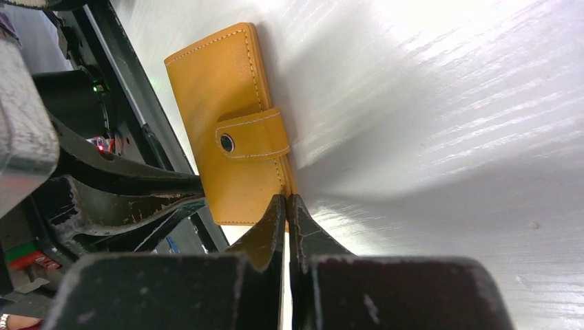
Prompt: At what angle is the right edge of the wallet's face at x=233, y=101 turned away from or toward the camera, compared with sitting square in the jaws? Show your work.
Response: Normal (right, down, forward): (-0.55, 0.30, -0.78)
Line between the fingertips: (1.00, 0.00, 0.00)
Result: toward by 34 degrees

